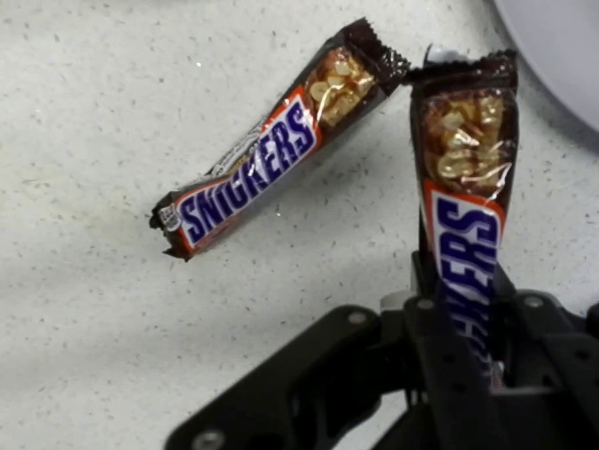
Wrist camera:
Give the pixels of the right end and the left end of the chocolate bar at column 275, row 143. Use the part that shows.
column 388, row 38 and column 162, row 249

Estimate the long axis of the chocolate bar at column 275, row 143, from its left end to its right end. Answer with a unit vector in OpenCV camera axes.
[0.72, -0.63, -0.31]

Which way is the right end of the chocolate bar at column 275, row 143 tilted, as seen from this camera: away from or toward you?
toward

